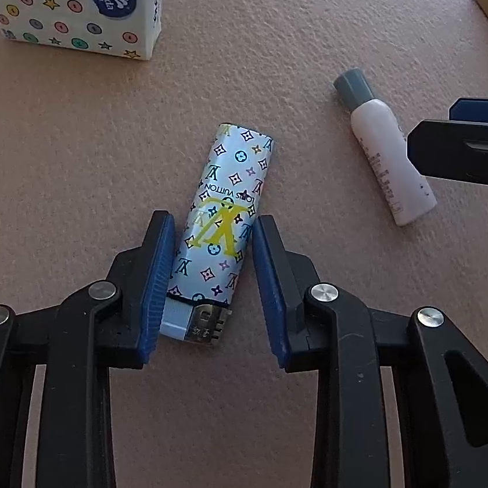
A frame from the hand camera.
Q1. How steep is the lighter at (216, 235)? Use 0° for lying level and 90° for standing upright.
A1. 2°

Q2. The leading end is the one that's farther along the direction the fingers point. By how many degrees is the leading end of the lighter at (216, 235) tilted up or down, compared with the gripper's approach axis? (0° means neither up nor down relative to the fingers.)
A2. Up by 46°

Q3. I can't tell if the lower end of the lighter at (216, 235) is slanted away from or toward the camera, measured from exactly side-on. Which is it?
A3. Toward

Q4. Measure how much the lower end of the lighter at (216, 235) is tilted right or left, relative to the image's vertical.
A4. Left by 16°

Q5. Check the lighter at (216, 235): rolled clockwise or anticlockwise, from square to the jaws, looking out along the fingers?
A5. Clockwise

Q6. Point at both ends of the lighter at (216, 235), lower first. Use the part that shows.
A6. (185, 341) and (245, 128)

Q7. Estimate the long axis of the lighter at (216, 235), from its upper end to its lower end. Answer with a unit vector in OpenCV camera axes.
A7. (-0.24, 0.95, -0.19)

